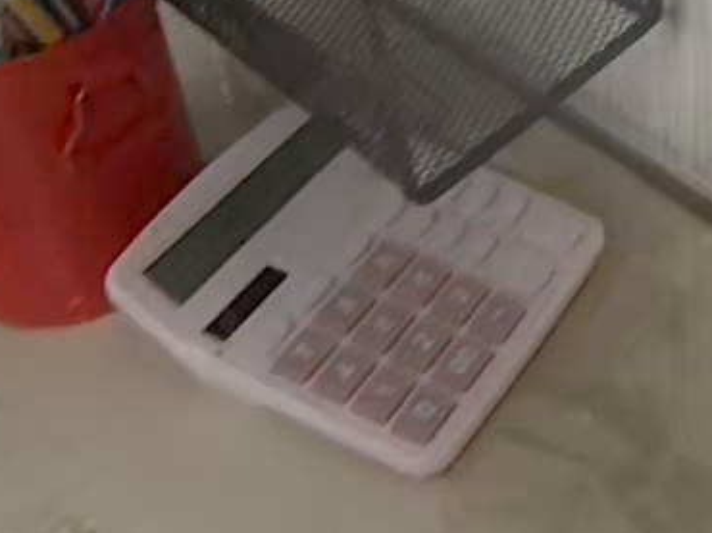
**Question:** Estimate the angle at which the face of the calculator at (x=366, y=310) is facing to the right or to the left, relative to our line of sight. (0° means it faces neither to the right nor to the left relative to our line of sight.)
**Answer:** 7° to the left

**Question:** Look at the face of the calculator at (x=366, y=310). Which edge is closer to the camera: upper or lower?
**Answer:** the lower edge

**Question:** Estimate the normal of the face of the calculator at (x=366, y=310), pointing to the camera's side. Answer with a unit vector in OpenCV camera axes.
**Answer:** (-0.09, -0.65, -0.75)

